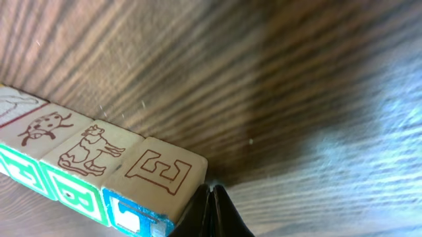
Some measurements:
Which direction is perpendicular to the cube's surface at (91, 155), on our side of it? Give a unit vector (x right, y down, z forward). (0.08, -0.73, -0.68)
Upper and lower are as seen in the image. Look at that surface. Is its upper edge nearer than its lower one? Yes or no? No.
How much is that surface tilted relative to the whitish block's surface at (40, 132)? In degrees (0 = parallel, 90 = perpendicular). 1 degree.
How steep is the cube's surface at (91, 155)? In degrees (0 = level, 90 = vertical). 83 degrees.
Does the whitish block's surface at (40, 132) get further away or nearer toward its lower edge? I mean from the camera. Nearer.
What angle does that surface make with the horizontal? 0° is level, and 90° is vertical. 84 degrees.
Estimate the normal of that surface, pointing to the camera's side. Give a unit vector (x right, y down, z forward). (0.09, -0.74, -0.67)
